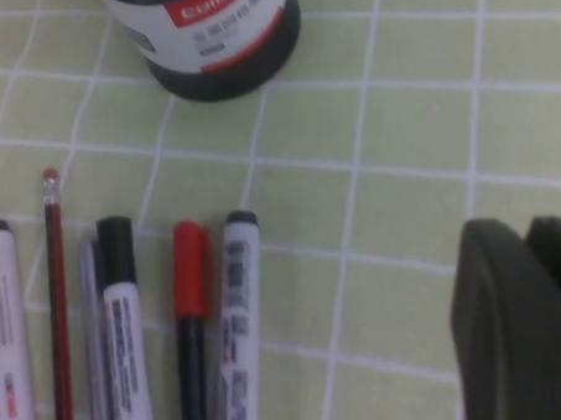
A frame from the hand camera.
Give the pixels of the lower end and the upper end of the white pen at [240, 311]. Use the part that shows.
[241, 419] and [240, 211]
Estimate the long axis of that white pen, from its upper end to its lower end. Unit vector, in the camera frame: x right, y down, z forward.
x=0.03, y=0.93, z=-0.38
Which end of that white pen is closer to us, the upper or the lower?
lower
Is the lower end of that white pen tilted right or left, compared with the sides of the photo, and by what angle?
0 degrees
